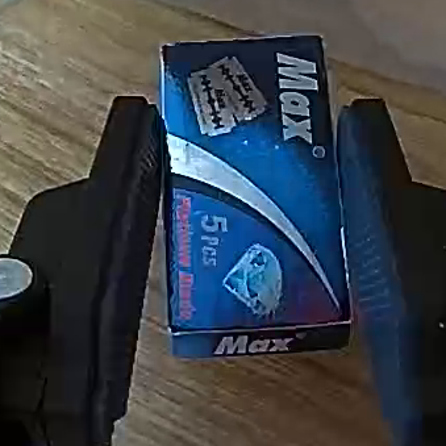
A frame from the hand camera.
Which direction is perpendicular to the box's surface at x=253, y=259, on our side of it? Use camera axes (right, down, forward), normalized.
x=-0.03, y=-0.13, z=-0.99
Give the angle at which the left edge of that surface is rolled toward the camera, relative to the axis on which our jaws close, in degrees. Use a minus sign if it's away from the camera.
-1
